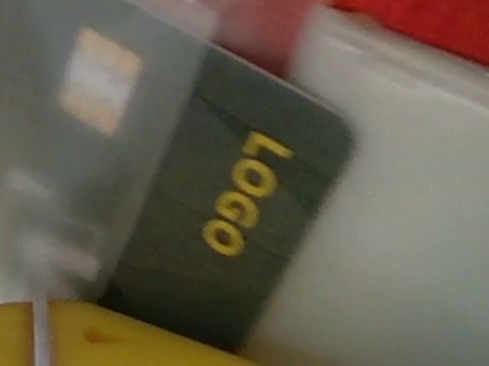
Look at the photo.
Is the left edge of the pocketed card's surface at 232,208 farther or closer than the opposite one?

farther

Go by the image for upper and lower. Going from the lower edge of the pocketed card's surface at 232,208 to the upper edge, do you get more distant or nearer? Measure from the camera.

nearer

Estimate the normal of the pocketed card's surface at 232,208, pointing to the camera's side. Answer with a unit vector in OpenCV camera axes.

x=-0.33, y=0.38, z=-0.87

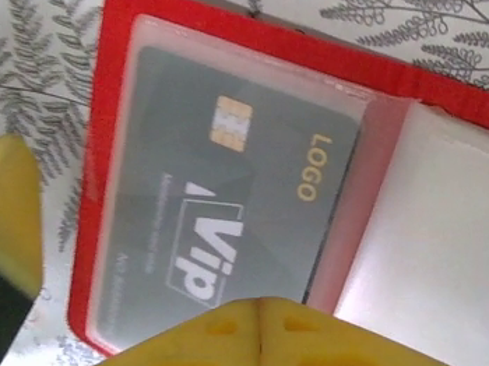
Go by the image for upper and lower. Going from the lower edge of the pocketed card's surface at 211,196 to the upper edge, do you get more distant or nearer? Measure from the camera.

nearer

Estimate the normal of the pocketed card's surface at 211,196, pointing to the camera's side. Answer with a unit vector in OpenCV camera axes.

x=-0.44, y=0.30, z=-0.84

